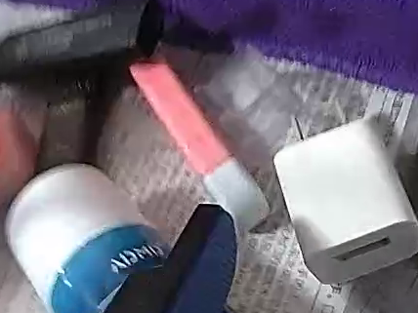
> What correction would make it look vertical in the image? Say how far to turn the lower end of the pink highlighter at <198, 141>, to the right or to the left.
Turn it 35° left.
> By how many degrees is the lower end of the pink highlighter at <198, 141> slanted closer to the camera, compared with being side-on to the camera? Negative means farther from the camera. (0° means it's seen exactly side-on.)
36
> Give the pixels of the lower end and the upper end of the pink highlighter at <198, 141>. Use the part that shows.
<259, 224> and <141, 57>
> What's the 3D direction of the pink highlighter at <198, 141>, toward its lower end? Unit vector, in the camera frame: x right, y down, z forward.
x=0.49, y=0.68, z=-0.55
